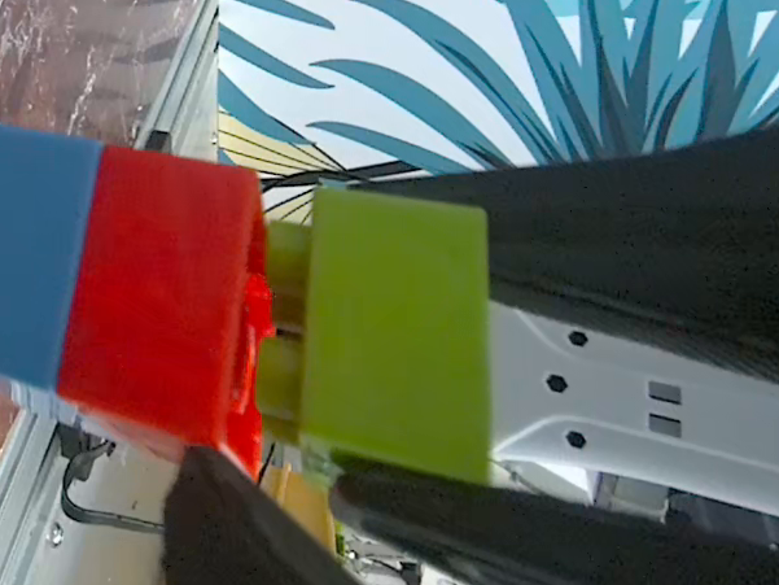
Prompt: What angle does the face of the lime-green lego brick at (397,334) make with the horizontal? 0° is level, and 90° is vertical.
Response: 80°

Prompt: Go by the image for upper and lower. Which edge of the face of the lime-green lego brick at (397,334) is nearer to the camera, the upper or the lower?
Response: the lower edge

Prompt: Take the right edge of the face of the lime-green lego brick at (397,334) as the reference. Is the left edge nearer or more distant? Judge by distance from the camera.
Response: nearer

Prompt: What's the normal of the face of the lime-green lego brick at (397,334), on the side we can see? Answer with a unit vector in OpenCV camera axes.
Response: x=0.24, y=-0.22, z=-0.95

